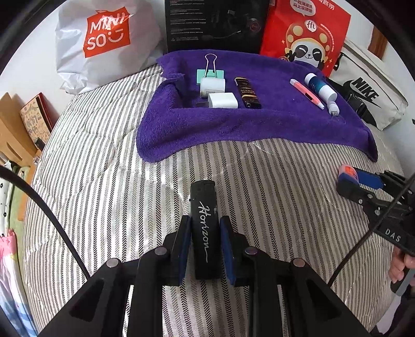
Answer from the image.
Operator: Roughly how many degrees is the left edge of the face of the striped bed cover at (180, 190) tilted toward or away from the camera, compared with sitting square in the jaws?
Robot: 1 degree toward the camera
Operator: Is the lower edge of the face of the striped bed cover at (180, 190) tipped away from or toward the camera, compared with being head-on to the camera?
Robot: toward the camera
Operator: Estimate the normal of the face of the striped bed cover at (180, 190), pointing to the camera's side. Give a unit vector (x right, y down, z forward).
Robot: x=0.05, y=-0.52, z=-0.85
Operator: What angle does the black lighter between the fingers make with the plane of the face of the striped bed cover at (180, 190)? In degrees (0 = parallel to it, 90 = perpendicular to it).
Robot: 2 degrees
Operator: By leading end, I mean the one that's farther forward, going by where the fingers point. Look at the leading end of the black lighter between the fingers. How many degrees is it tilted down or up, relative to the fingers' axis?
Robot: 50 degrees up
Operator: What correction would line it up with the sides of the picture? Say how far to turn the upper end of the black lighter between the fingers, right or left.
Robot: turn it 4 degrees right
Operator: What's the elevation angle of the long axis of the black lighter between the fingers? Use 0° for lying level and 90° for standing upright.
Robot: 2 degrees
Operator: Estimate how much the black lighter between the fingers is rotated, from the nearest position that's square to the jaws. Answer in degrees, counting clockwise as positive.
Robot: -5
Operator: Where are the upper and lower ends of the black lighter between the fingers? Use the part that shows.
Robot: (202, 180) and (209, 279)
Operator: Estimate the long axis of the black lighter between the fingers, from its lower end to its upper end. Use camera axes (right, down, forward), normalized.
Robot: x=-0.08, y=-0.87, z=0.48
